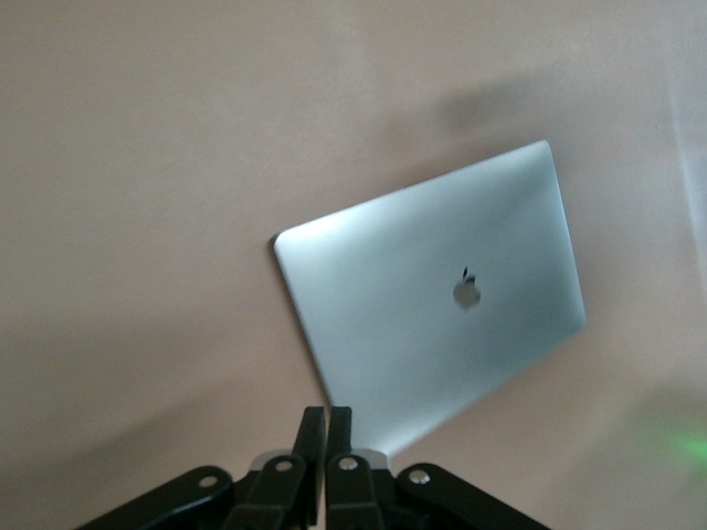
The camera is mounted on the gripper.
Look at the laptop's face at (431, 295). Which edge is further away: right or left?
the right edge
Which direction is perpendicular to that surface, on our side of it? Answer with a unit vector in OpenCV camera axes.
[0.44, 0.04, -0.90]
